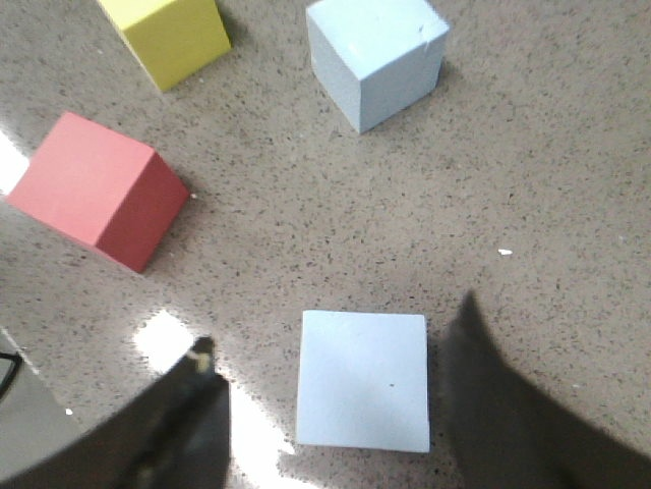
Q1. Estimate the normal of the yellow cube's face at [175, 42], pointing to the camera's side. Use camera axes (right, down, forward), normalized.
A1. x=0.59, y=0.76, z=-0.26

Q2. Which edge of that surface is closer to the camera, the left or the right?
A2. Left

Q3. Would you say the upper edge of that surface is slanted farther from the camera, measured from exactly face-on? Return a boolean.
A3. False

